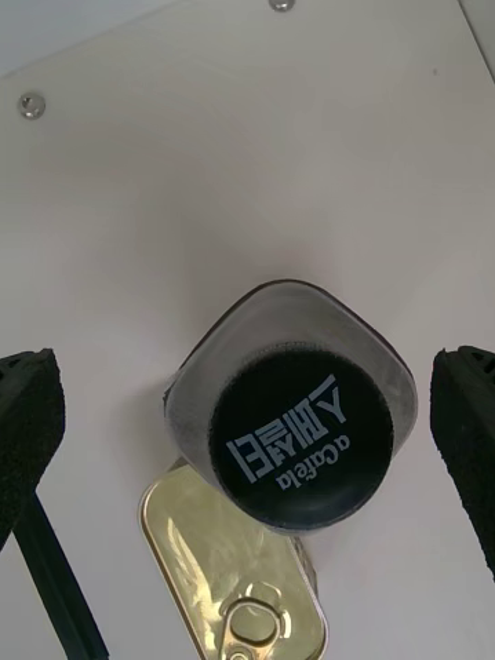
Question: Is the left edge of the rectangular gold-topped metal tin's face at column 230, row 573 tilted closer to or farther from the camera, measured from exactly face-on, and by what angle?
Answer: 7 degrees farther

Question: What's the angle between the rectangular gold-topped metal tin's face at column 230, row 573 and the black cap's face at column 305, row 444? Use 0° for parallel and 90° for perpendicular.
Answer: 3 degrees

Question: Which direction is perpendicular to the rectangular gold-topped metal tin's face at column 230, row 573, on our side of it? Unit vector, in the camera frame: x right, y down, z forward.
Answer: (-0.09, 0.04, -1.00)

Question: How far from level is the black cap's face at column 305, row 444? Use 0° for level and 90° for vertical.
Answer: 0 degrees

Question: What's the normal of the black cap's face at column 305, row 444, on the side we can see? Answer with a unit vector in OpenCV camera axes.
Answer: (-0.05, 0.00, -1.00)

